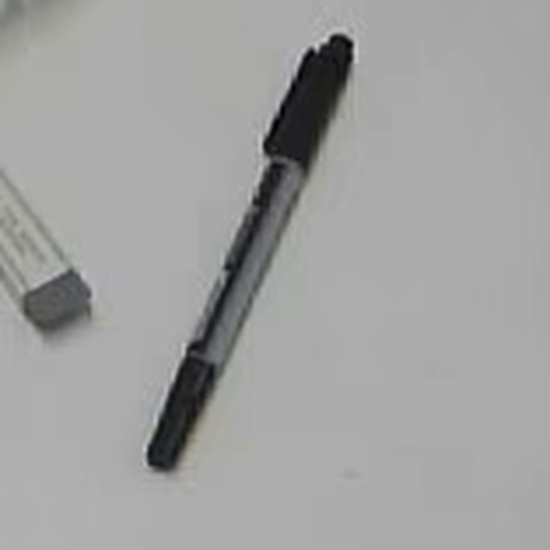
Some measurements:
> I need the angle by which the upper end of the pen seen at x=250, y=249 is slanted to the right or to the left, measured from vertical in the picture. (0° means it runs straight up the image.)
23° right.
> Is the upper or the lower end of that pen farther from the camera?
Upper.
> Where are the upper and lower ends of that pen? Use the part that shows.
x=339, y=34 and x=158, y=470
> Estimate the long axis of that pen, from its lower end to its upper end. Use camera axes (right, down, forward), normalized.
x=0.32, y=-0.79, z=0.52
